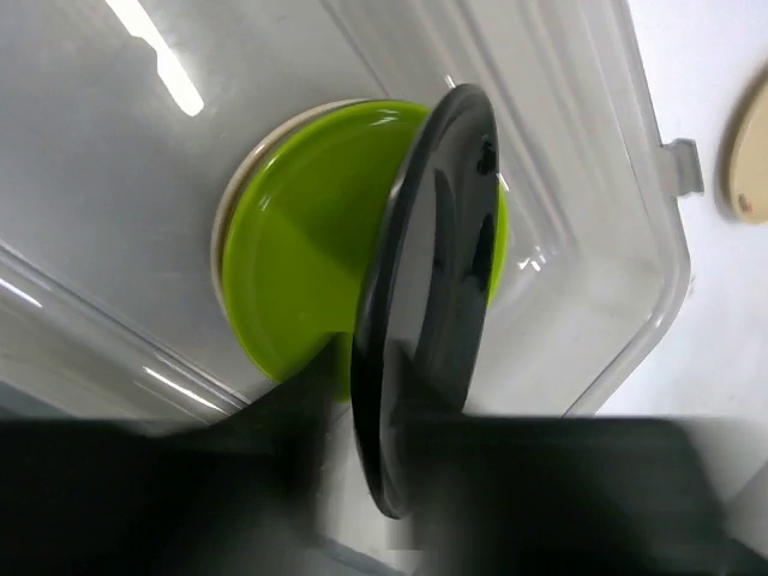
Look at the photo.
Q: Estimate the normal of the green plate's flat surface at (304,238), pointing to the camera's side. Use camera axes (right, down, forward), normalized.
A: [0.54, 0.38, -0.75]
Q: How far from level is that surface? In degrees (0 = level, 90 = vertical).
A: 6°
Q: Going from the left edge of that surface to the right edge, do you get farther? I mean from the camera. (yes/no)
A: yes
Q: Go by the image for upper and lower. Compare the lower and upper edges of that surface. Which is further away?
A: lower
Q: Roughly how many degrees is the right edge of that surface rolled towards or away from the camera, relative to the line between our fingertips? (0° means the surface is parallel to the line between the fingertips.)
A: 33° away
